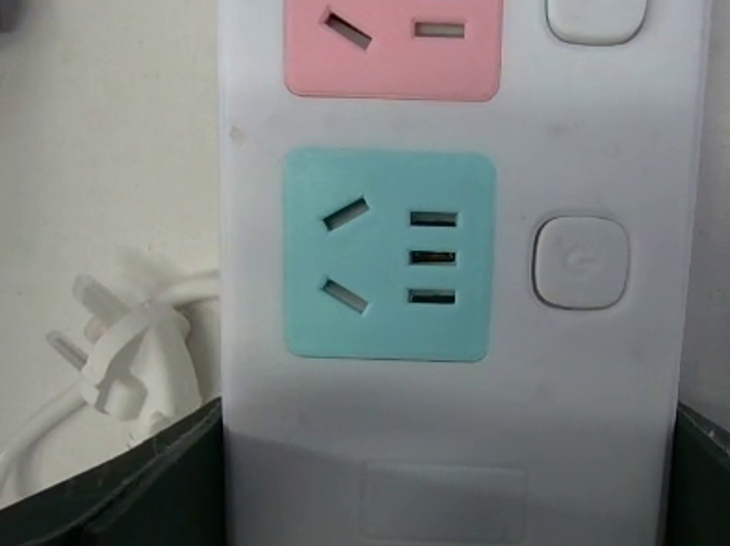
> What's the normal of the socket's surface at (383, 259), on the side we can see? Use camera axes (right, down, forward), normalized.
(-0.14, 0.09, -0.99)
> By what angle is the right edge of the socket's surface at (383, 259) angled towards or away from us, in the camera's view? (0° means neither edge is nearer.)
Towards by 7°.
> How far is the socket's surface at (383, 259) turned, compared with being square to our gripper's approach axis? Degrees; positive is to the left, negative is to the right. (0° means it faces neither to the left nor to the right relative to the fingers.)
1
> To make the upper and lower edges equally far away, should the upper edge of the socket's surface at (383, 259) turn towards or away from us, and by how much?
Turn it away from us by 4°.
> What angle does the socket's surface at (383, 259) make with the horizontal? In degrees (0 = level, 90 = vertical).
25°.
